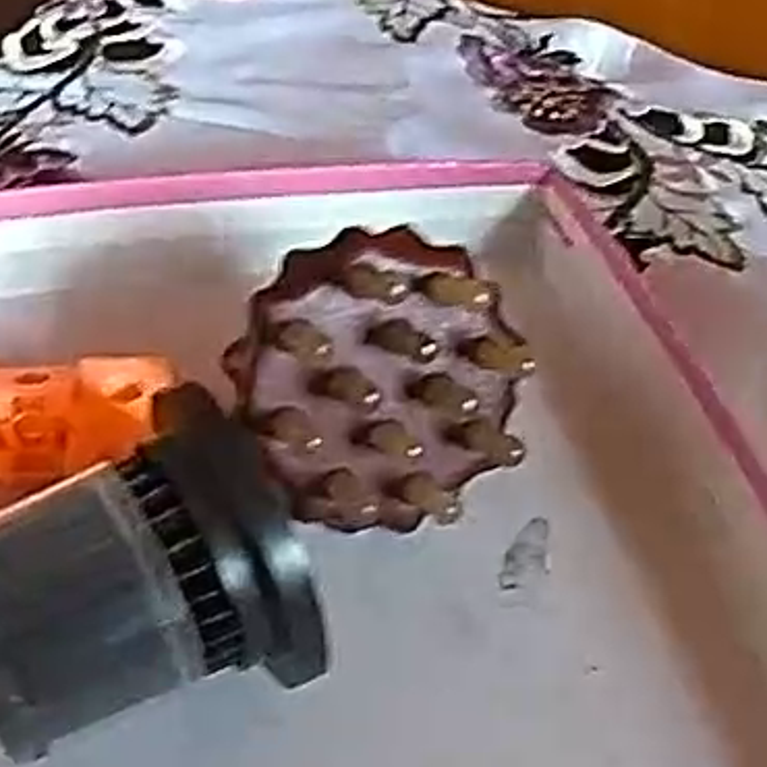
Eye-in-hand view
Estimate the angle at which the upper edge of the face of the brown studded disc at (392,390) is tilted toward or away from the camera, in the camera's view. 5° toward
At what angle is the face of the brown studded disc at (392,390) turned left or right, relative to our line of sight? 21° right
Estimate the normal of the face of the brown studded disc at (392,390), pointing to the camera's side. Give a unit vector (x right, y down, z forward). [0.35, 0.08, -0.93]
